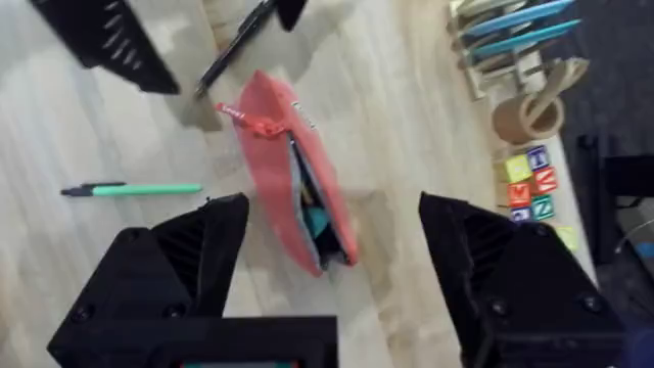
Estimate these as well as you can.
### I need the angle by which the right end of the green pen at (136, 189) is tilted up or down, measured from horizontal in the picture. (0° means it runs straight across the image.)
0°.

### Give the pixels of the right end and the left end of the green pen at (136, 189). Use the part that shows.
(201, 189) and (60, 190)

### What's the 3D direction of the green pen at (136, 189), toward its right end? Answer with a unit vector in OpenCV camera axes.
[0.99, -0.01, 0.16]

